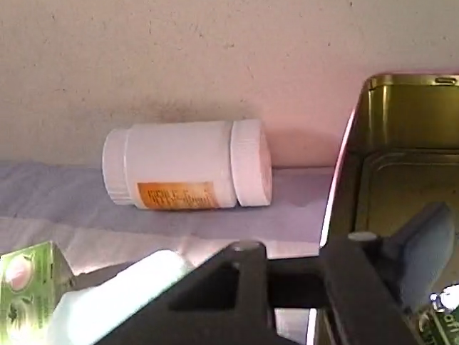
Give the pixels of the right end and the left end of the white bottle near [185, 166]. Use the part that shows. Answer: [270, 165] and [102, 166]
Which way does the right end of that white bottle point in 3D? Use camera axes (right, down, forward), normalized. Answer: x=0.98, y=-0.03, z=-0.20
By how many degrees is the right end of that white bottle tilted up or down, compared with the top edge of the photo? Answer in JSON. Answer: {"direction": "none", "degrees": 0}
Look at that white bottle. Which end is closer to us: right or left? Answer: the right end
